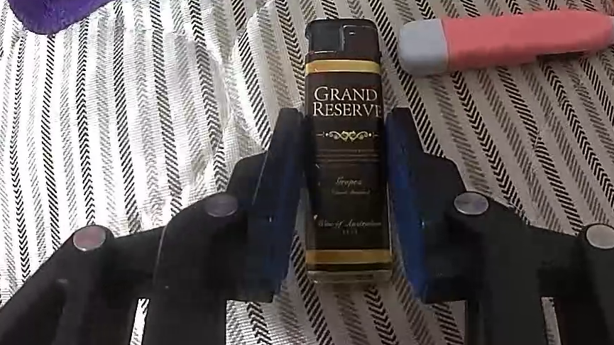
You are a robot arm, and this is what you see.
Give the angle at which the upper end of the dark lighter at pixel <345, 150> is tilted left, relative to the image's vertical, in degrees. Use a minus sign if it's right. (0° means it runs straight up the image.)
4

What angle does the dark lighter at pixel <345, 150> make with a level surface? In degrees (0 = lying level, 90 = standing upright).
1°

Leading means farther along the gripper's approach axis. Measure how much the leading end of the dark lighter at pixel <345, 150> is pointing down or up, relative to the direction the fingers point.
Up by 42°

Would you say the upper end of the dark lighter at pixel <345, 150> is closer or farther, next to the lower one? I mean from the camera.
Farther

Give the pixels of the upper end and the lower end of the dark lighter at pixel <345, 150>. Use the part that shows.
<336, 19> and <353, 280>

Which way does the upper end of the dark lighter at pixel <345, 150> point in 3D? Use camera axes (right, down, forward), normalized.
x=-0.03, y=-0.98, z=0.19

